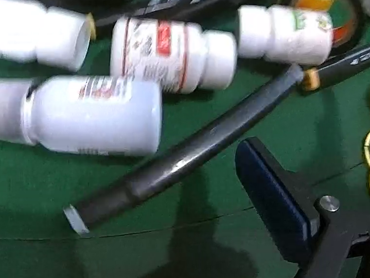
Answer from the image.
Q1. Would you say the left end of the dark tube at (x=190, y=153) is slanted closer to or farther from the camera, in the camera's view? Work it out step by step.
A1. Ends: left (x=69, y=223); right (x=300, y=68)
Axis, right to left (right, down, forward): (-0.78, 0.50, -0.37)
Result: closer to the camera

